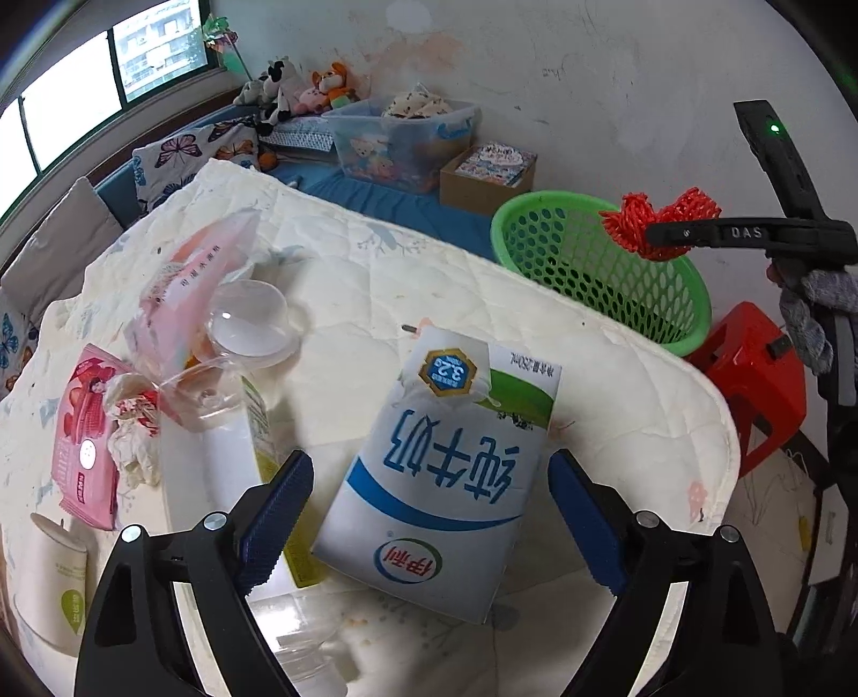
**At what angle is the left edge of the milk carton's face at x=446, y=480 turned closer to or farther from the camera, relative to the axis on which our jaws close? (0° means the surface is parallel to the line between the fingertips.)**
2° farther

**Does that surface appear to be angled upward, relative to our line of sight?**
yes

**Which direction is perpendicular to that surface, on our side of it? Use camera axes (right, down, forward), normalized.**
[-0.02, -0.59, -0.81]

